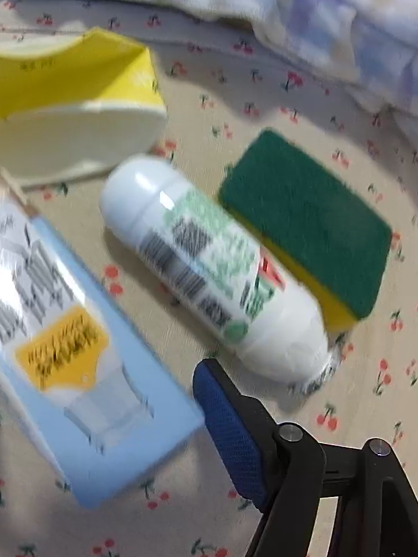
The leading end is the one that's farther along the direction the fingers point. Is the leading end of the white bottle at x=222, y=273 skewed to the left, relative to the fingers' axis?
yes

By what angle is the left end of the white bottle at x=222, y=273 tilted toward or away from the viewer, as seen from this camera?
0°

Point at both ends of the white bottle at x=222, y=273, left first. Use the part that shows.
x=111, y=173 and x=324, y=381

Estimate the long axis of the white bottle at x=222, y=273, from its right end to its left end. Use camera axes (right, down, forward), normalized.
(-0.73, -0.69, 0.02)

